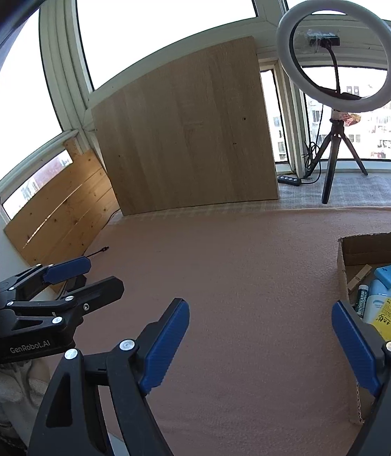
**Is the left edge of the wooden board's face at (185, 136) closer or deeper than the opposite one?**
deeper

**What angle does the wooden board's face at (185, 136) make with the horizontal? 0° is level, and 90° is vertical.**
79°

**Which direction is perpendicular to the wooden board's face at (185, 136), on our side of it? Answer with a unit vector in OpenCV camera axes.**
(-0.42, 0.51, -0.75)

